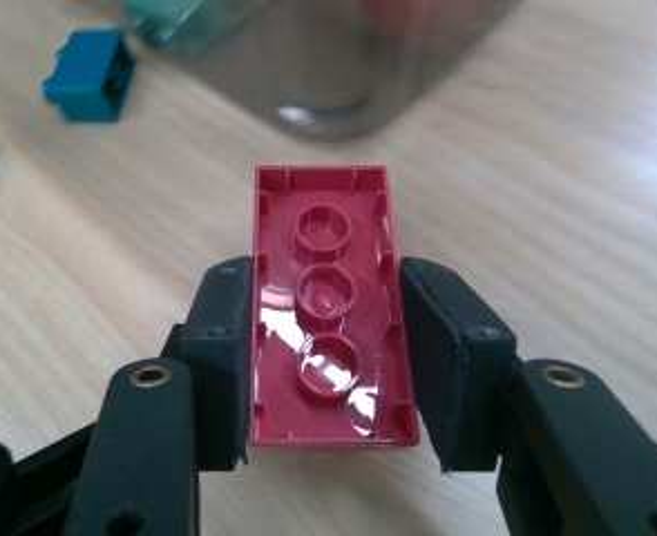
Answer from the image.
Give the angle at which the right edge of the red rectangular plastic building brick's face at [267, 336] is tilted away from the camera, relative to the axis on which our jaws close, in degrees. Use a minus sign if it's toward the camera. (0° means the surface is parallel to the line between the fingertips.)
0
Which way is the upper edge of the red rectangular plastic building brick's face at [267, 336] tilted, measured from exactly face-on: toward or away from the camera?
Away from the camera.
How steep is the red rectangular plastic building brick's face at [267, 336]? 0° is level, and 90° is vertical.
6 deg.
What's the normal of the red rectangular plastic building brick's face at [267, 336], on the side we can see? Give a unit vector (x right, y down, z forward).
[0.09, -0.49, -0.87]
